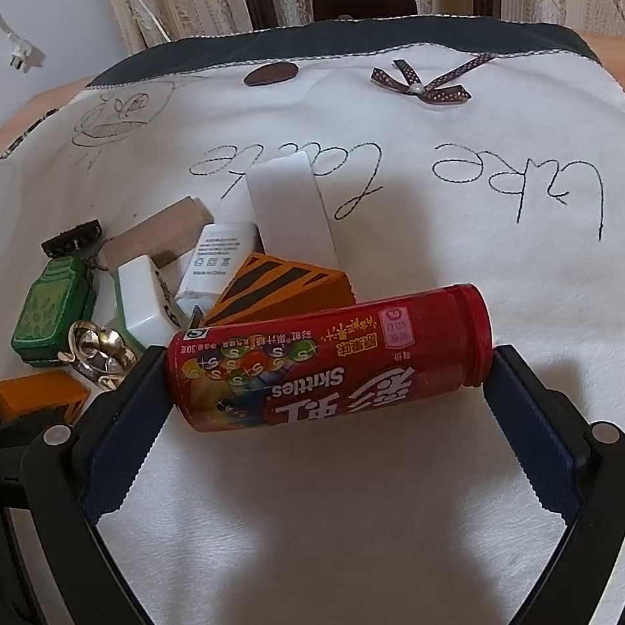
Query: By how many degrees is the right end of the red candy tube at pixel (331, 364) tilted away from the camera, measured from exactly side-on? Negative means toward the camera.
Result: -1
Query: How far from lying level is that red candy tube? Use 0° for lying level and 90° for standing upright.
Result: 6°
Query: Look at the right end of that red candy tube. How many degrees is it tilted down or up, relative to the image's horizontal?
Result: up by 10°
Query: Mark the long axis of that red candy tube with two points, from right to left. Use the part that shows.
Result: (491, 329) and (168, 385)
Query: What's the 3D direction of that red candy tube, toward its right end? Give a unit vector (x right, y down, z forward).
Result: x=0.98, y=-0.17, z=-0.04
